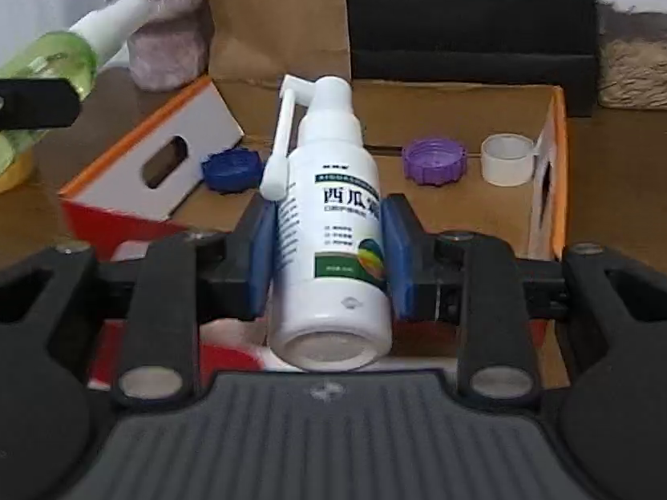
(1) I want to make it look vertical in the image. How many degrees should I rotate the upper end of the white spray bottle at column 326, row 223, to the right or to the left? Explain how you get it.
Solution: Ends: upper column 317, row 74; lower column 336, row 371
Result: Turn it 4° to the right
